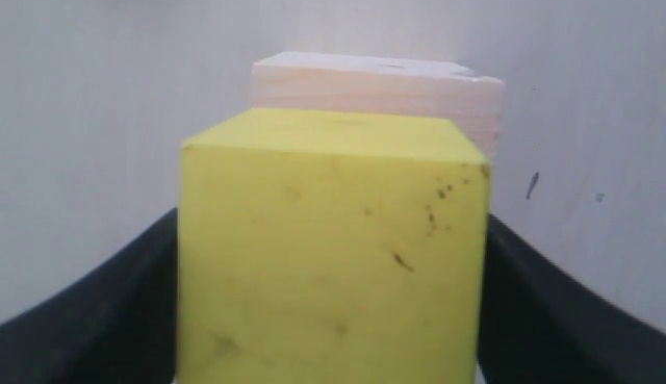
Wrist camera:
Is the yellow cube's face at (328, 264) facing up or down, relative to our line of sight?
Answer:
down
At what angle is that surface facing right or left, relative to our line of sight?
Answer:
6 degrees left
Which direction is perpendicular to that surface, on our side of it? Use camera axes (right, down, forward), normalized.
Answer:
[-0.09, 0.28, -0.96]
